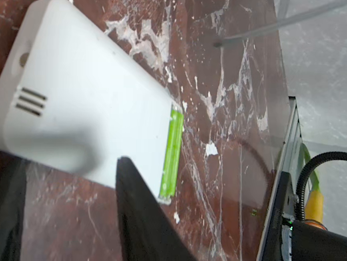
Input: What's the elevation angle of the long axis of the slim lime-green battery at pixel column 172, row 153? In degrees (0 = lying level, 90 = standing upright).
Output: 0°.
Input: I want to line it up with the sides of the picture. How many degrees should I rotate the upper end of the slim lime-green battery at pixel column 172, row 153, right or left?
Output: Turn it left by 7°.
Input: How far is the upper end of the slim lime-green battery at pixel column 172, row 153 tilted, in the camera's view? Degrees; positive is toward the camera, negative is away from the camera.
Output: -7
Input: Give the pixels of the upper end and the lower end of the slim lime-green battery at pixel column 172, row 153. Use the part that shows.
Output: column 178, row 110 and column 166, row 200
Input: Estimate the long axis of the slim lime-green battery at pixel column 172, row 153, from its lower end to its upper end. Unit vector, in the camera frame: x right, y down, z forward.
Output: [0.19, -0.96, 0.18]
